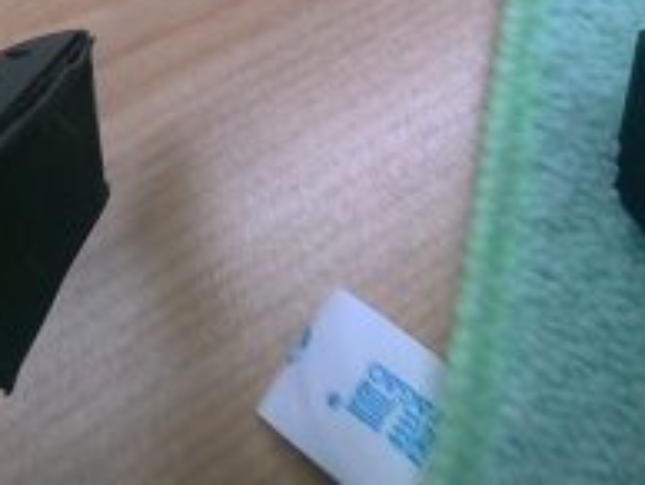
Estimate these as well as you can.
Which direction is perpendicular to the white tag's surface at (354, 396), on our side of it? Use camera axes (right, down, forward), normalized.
[-0.11, -0.14, -0.98]
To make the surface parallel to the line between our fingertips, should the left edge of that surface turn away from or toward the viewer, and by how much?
Turn it 7° toward the viewer.
